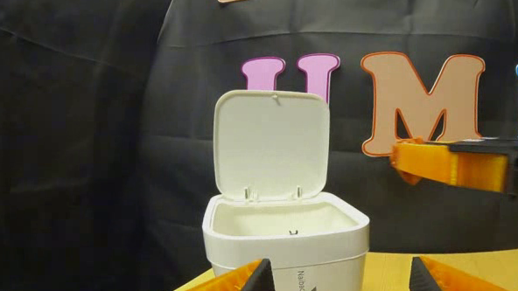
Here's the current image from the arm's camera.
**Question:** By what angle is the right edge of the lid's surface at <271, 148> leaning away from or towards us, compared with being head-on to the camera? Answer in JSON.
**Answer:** {"direction": "away", "degrees": 13}

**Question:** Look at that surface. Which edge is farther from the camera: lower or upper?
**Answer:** lower

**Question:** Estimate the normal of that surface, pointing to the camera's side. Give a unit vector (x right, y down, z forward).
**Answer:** [0.18, 0.17, -0.97]

